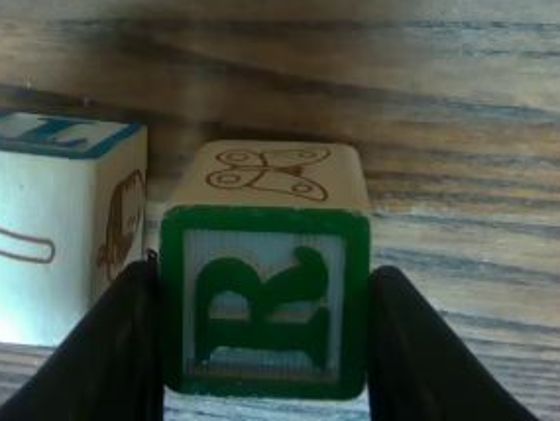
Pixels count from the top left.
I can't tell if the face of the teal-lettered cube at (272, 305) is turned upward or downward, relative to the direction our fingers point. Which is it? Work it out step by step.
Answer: Normal (right, down, forward): x=-0.03, y=0.22, z=-0.97
Fingers: x=0.01, y=-0.61, z=0.79
Result: up
